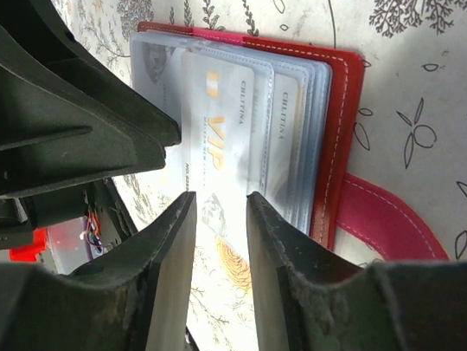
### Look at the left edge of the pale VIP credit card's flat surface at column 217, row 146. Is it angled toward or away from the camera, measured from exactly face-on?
away

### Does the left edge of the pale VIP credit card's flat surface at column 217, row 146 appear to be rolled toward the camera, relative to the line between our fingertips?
no

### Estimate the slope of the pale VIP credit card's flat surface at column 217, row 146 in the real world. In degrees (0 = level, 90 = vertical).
3 degrees

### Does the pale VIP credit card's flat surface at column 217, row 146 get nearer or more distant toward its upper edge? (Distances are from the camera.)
nearer

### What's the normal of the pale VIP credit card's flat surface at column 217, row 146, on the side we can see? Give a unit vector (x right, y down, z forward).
(-0.78, 0.28, -0.56)

